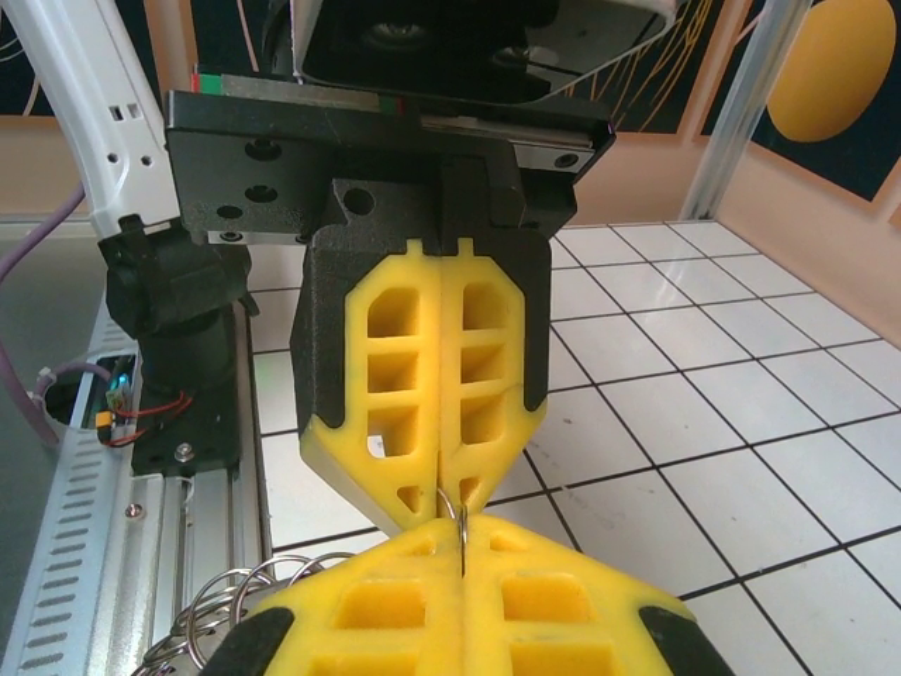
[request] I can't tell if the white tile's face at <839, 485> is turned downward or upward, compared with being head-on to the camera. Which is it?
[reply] Upward.
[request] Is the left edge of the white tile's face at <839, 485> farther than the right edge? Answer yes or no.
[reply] No.
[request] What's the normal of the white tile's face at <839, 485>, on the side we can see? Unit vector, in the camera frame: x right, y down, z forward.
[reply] [0.12, -0.78, -0.61]
